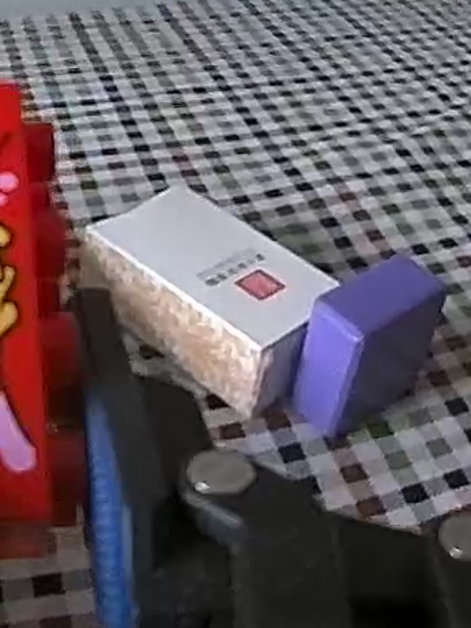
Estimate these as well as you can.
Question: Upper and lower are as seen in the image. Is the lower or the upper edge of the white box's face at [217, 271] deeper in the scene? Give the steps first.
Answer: Normal (right, down, forward): (0.11, -0.76, -0.63)
Result: The upper edge

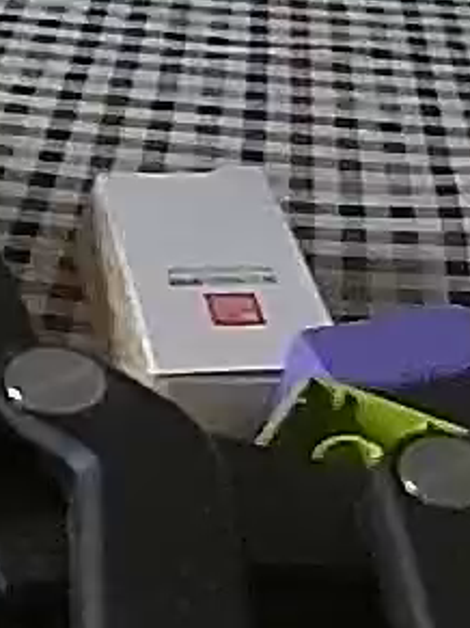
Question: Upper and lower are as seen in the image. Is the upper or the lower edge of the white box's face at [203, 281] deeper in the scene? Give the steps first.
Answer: Normal (right, down, forward): (0.16, -0.80, -0.59)
Result: The upper edge

